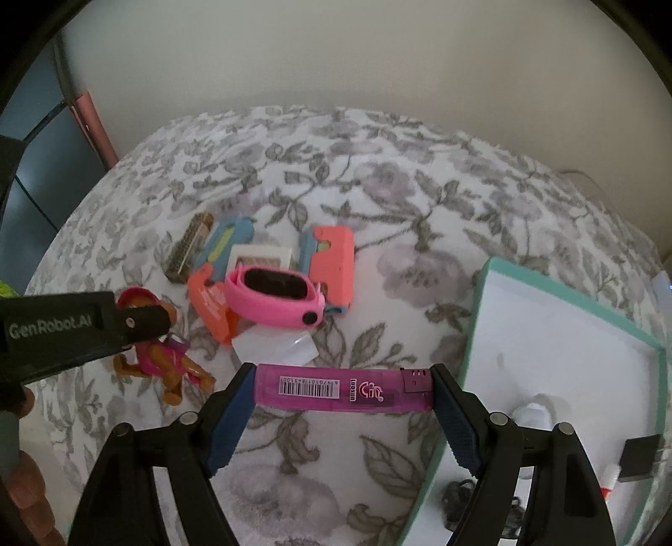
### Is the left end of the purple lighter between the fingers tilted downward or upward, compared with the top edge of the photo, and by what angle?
Up by 1°

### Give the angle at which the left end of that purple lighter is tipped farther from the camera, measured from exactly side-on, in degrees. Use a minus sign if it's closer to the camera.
-5

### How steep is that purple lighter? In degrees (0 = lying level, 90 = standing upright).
8°

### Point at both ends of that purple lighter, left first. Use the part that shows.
(254, 386) and (433, 389)

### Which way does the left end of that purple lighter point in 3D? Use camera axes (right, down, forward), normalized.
[-1.00, -0.04, -0.03]

